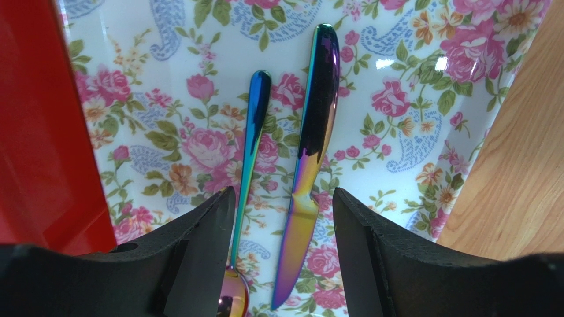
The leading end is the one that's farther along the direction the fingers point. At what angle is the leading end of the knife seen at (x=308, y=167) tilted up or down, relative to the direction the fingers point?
70 degrees up

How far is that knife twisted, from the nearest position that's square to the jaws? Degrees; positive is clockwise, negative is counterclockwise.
6

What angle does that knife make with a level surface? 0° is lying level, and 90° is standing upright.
1 degree

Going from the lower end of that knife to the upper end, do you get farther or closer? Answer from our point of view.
Closer

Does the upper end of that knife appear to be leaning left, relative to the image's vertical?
No

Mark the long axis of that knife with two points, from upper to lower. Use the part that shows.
(x=332, y=24) and (x=282, y=311)

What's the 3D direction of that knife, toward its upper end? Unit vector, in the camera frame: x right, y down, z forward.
x=0.10, y=-0.86, z=-0.49

